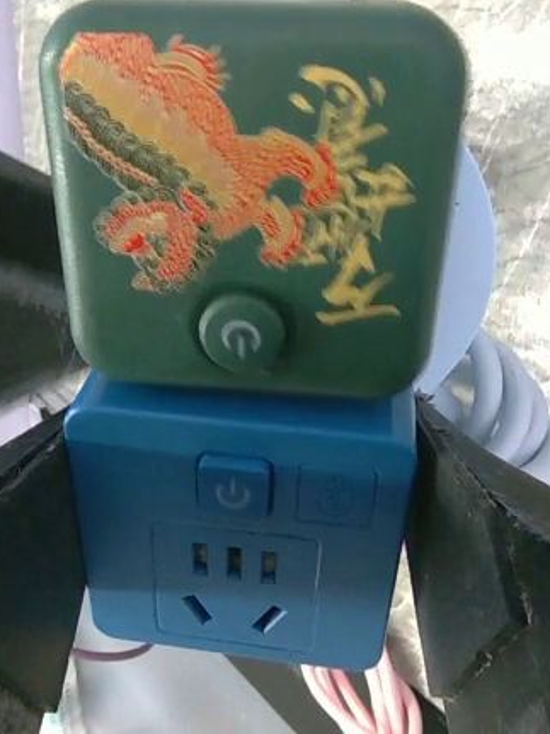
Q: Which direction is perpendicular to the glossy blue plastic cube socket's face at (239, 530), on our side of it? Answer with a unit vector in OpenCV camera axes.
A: (-0.13, 0.47, -0.87)
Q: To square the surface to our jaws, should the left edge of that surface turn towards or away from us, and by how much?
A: Turn it 7° towards us
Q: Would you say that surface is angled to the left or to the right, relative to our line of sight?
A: Left
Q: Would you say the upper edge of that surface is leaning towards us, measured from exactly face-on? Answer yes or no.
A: Yes
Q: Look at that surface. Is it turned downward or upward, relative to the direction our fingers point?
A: Up
